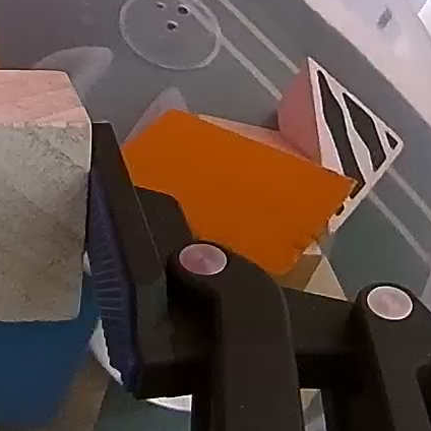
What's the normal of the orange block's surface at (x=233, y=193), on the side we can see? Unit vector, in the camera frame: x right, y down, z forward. (-0.22, -0.62, -0.75)
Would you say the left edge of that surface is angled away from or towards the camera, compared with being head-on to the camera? Away
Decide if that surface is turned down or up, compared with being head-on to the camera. Up
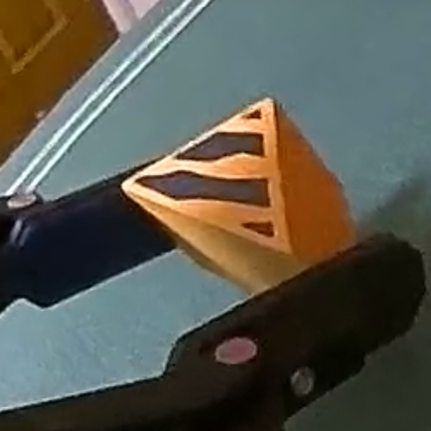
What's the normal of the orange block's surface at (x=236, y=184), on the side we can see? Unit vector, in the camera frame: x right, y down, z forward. (-0.59, -0.54, -0.60)
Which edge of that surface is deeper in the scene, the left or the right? Left
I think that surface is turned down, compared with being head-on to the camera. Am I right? No
